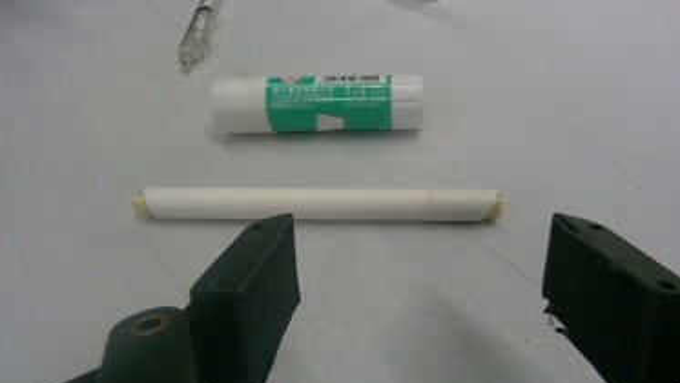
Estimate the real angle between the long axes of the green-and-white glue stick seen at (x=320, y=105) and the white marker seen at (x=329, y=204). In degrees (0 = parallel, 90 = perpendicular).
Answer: 3°
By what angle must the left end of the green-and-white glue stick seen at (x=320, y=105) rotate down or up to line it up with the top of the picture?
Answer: turn it 3° up
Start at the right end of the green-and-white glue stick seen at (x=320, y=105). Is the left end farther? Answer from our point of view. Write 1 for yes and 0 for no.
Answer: 1
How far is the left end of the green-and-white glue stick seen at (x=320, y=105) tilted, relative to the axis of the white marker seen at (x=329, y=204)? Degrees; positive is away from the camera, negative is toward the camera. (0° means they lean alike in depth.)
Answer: -1
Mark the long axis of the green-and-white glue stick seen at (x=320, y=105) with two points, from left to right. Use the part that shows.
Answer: (x=211, y=110) and (x=422, y=100)
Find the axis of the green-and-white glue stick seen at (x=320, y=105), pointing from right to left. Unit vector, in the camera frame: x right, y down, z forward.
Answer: (-0.99, 0.04, 0.14)
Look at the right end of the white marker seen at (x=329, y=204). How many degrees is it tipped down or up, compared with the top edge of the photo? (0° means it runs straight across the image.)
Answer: 1° down
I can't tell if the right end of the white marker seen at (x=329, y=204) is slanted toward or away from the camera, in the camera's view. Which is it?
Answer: toward the camera
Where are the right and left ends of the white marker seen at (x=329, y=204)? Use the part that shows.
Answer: (x=502, y=206) and (x=134, y=203)
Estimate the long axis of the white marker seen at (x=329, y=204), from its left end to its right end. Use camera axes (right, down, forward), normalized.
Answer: (0.99, 0.00, -0.15)
